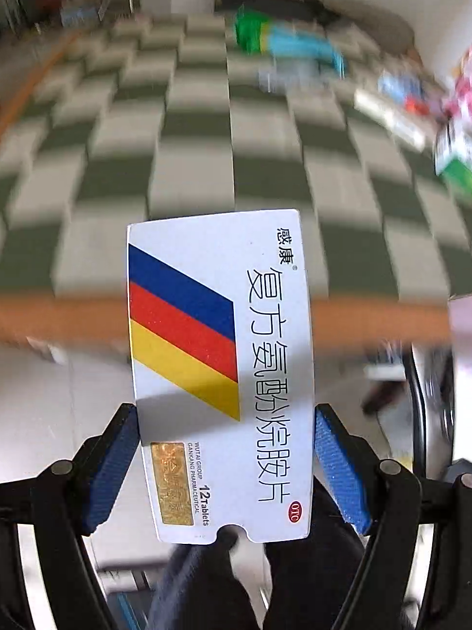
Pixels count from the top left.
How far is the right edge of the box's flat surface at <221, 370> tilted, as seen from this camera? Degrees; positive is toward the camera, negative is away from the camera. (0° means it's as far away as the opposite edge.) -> 5
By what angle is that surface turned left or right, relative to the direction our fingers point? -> Left by 6°
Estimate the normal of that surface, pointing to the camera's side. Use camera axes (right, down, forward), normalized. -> (-0.04, -0.07, -1.00)
